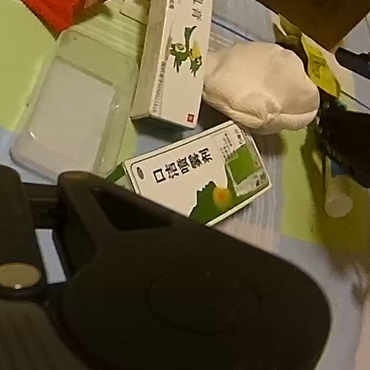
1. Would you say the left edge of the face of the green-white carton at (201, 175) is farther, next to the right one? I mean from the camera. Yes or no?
No.
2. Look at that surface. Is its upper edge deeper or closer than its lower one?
Deeper.
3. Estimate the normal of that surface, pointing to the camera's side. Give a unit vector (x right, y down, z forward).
(0.60, -0.34, -0.73)
